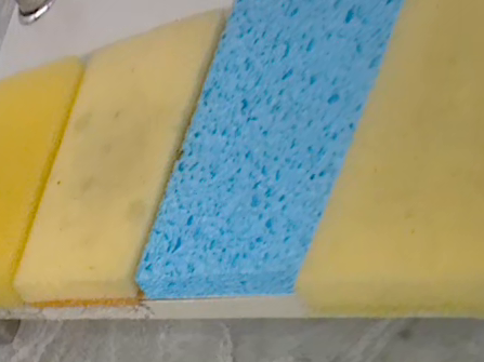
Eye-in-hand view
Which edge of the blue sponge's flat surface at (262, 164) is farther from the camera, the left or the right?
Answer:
the left edge
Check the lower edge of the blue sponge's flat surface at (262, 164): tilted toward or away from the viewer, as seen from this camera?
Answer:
toward the viewer
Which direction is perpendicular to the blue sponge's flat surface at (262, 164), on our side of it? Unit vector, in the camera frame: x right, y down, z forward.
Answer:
(-0.40, -0.58, -0.71)
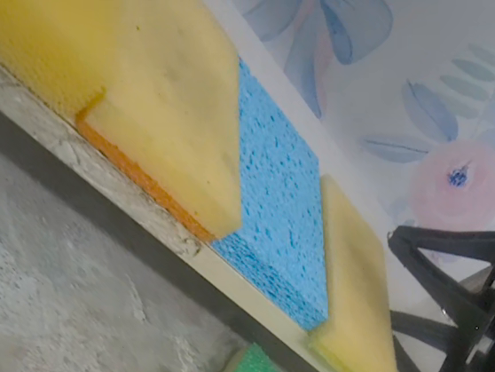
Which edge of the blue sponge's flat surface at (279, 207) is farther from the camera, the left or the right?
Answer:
the right edge
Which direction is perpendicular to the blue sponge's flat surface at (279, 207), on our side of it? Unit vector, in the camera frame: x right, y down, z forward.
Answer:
(0.75, -0.48, -0.45)
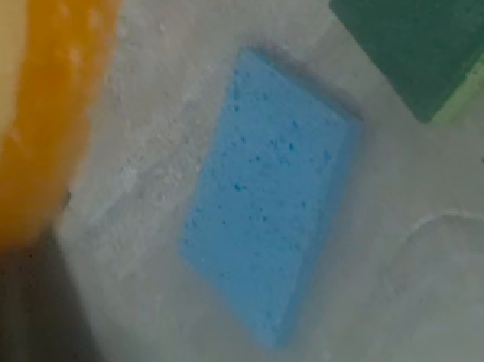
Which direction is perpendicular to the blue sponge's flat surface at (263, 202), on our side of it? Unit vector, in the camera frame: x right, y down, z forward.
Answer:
(-0.64, 0.06, -0.76)
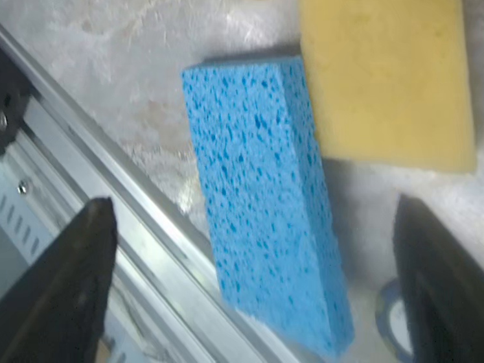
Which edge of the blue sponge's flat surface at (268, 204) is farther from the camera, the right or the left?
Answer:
the left edge
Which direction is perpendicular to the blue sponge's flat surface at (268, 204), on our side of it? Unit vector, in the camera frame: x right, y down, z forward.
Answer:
(-0.71, 0.39, -0.59)
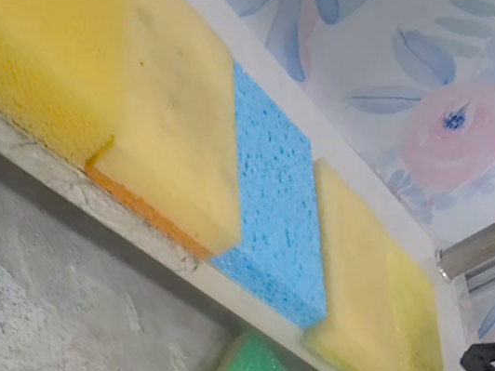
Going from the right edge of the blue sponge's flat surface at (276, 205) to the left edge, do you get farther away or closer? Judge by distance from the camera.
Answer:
closer
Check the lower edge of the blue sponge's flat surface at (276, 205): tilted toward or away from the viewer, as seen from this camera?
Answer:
toward the viewer
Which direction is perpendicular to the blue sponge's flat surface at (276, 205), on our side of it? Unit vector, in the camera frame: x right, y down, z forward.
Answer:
(0.75, -0.49, -0.44)
